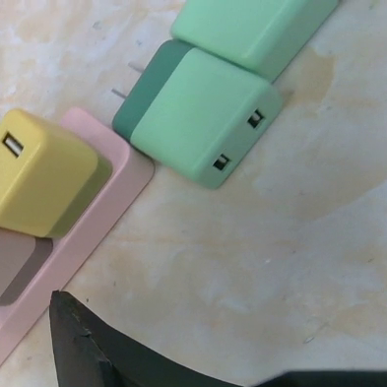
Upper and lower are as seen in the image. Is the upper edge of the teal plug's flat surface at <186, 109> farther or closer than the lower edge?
Farther

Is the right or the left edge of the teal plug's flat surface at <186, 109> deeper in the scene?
Left

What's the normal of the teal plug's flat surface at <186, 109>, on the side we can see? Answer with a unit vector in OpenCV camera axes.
x=-0.31, y=-0.18, z=-0.93

